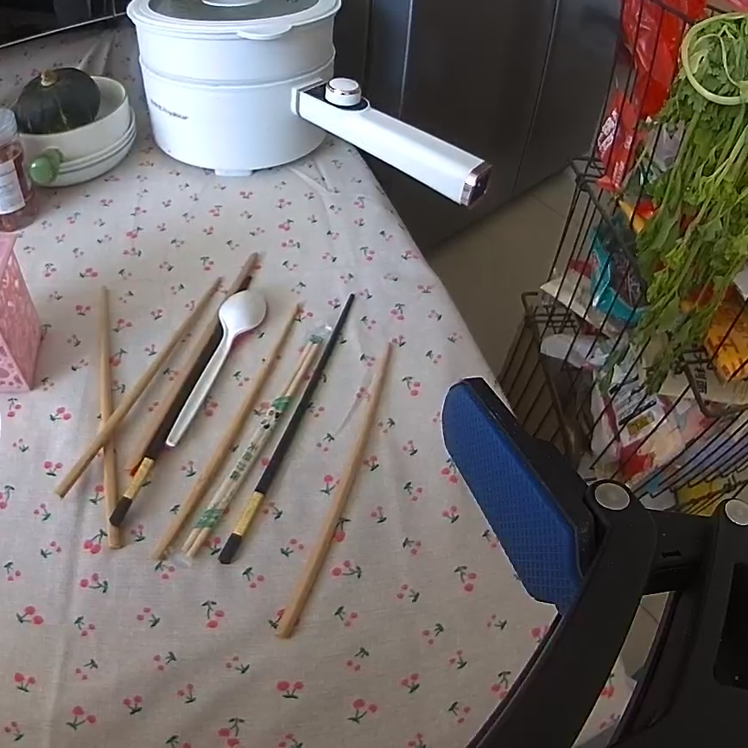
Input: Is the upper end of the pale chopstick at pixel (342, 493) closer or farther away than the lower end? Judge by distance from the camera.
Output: farther away
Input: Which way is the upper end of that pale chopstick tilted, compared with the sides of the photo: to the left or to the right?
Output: right
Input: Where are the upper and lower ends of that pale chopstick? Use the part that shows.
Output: (391, 343) and (282, 638)
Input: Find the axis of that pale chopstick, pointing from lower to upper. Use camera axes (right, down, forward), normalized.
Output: x=0.23, y=-0.74, z=0.63
